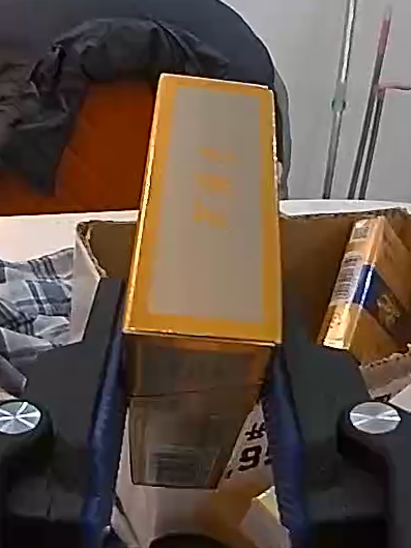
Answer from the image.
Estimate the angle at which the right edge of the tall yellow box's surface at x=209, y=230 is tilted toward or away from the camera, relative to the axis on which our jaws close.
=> 5° away from the camera
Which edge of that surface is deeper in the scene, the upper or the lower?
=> The upper edge
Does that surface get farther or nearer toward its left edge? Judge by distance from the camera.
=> Nearer
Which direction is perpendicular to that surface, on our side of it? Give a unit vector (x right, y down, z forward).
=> x=0.12, y=-0.52, z=-0.85
